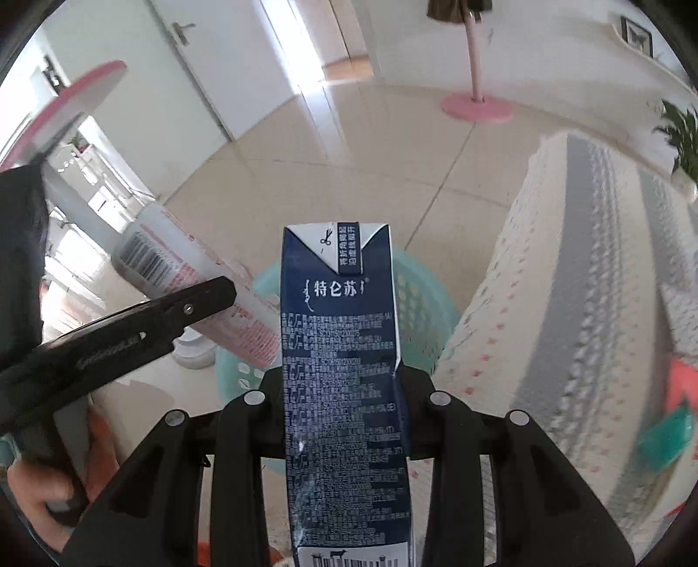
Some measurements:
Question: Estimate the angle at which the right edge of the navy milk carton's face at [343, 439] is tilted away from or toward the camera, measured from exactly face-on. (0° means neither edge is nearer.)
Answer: Away from the camera by 2 degrees.

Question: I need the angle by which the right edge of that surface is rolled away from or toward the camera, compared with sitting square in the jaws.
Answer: Away from the camera by 3 degrees.

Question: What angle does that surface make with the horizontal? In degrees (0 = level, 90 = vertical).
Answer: 19 degrees.

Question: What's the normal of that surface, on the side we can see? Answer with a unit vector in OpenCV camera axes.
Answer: x=0.06, y=-0.44, z=-0.90

